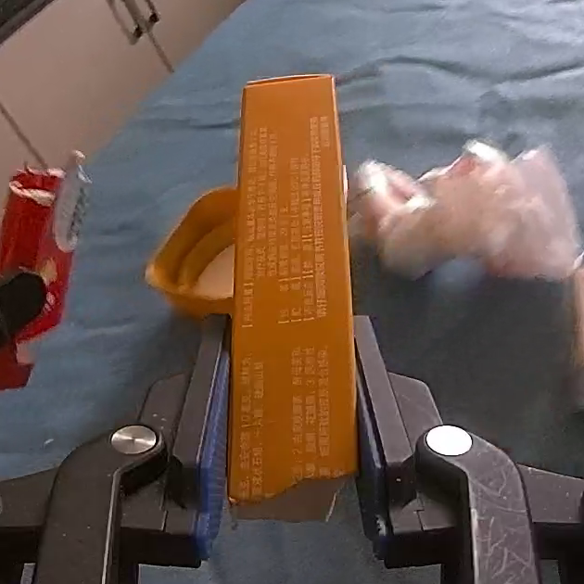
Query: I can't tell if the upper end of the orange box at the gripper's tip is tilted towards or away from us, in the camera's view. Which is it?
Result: Away.
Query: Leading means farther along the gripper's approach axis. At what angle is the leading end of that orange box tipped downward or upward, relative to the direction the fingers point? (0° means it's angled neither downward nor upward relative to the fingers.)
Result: Up by 36 degrees.
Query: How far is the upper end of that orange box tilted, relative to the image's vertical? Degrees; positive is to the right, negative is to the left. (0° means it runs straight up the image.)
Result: 0
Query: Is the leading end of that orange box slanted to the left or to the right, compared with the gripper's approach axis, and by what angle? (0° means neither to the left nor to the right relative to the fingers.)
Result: Right by 1 degree.
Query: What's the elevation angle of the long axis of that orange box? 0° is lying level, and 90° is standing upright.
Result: 10 degrees.
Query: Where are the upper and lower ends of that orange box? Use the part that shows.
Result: (292, 75) and (289, 519)
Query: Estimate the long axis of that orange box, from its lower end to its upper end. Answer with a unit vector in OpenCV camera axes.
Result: (0.01, -0.88, 0.47)
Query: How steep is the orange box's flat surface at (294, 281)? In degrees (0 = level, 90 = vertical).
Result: 18 degrees.
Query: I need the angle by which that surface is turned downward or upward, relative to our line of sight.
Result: Up by 29 degrees.
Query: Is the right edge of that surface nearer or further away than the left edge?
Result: Nearer.
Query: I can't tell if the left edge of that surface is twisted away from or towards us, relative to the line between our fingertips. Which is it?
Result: Away.
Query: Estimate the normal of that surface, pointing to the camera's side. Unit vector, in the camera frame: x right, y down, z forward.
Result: (-0.13, -0.47, -0.87)
